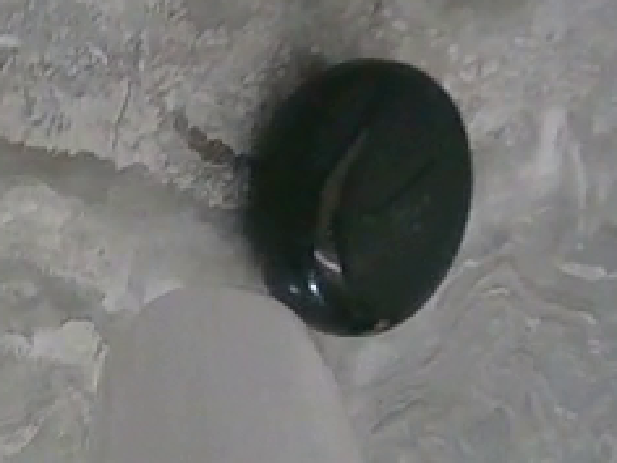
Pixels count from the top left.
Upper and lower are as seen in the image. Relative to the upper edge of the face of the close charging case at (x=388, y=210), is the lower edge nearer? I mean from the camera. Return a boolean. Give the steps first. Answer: Normal (right, down, forward): (0.69, 0.17, -0.70)
Result: False
